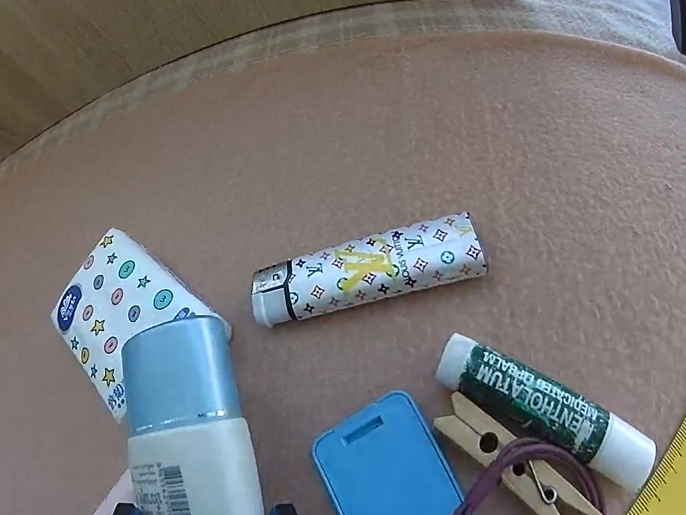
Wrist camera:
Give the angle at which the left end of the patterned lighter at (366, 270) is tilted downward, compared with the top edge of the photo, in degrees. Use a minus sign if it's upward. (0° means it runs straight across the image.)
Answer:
17
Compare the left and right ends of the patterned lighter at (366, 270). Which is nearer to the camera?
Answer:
Right.
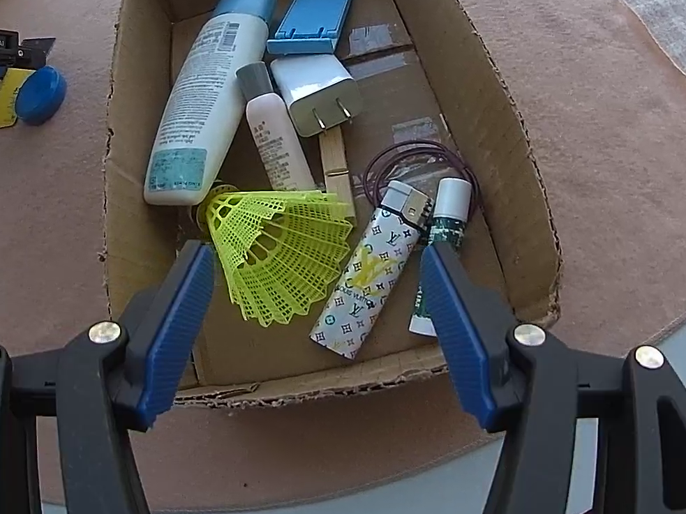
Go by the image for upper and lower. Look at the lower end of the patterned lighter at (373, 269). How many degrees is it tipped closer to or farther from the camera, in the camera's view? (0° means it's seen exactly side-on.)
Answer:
Closer by 4 deg.
